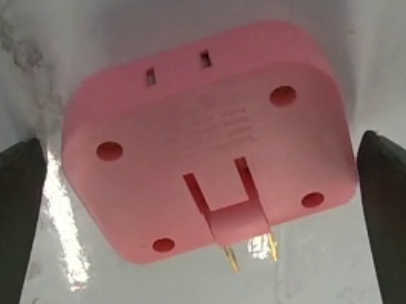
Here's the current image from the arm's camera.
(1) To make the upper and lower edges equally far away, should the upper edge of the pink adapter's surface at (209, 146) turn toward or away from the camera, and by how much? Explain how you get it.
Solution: Normal (right, down, forward): x=0.10, y=0.67, z=-0.73
Result: Turn it 42° away from the camera.
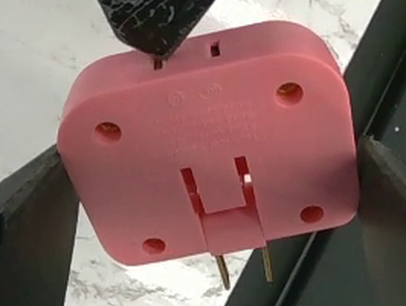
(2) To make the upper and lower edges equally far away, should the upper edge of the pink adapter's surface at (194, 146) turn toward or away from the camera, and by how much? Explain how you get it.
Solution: Normal (right, down, forward): x=0.01, y=0.60, z=-0.80
Result: Turn it 36° away from the camera.
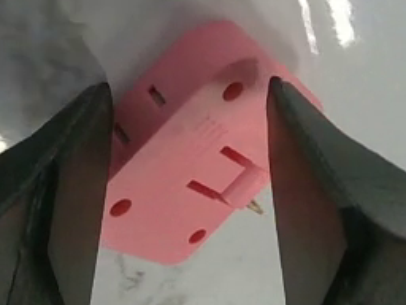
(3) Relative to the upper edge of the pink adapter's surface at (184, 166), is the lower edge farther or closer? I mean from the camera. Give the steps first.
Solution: Normal (right, down, forward): x=0.51, y=0.65, z=-0.57
Result: Farther.
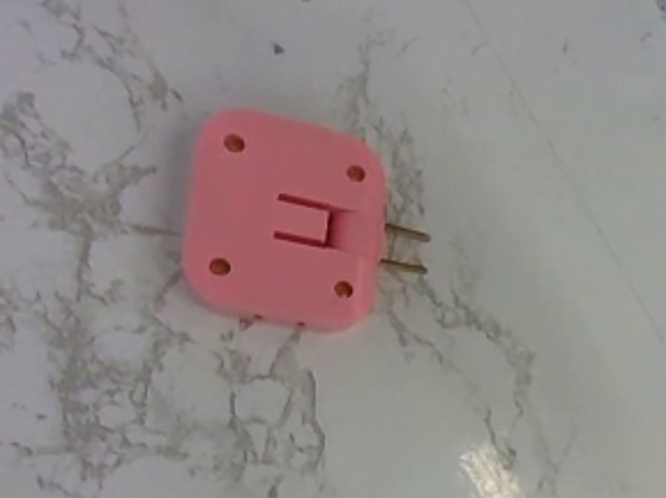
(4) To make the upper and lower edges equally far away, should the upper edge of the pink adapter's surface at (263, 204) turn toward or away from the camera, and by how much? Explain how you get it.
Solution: Normal (right, down, forward): x=0.15, y=-0.25, z=-0.96
Result: Turn it 17° toward the camera.
